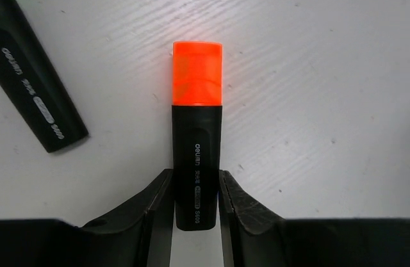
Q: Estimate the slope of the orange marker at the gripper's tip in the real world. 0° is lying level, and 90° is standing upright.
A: 1°
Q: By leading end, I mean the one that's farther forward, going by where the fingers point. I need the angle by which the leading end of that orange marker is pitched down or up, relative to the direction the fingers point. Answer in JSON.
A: {"direction": "up", "degrees": 50}
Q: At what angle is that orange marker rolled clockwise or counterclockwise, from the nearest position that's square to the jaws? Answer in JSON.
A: {"direction": "none", "degrees": 0}
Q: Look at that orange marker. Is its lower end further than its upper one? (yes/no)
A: yes
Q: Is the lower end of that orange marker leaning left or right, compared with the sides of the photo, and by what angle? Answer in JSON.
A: {"direction": "right", "degrees": 1}
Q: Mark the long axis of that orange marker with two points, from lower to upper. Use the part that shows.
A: (197, 230) and (195, 41)
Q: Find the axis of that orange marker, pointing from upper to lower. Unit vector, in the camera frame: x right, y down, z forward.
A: [0.00, 0.99, 0.13]
